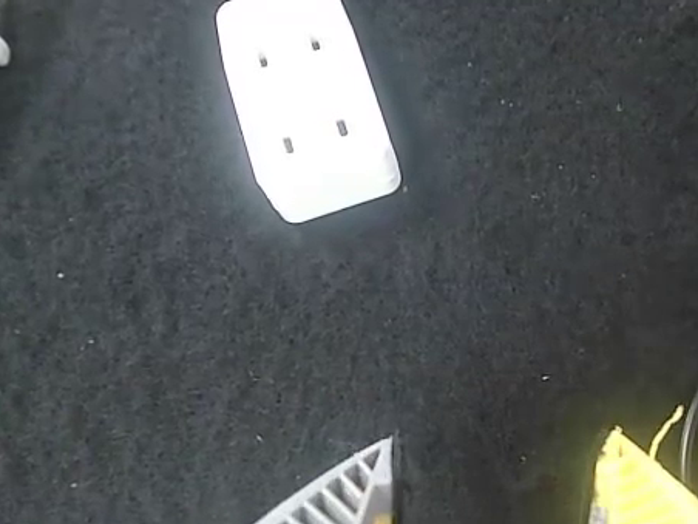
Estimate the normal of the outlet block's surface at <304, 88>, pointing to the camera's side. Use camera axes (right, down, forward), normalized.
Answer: [-0.13, -0.42, -0.90]
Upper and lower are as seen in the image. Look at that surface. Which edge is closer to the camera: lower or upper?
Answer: lower
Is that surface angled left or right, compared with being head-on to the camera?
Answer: left
